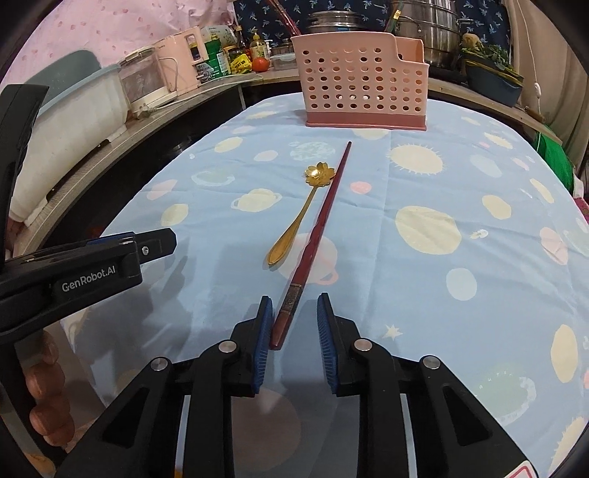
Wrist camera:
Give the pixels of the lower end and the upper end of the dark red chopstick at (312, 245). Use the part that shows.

(272, 349) and (350, 141)

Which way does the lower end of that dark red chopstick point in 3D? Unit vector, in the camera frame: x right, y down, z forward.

[-0.32, 0.72, -0.61]

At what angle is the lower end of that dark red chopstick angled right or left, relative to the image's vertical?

Left by 21 degrees.

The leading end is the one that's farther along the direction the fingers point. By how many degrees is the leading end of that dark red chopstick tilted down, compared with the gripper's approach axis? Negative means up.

-37

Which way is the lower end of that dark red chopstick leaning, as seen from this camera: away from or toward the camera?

Toward.

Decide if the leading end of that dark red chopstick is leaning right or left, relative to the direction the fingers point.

Right.

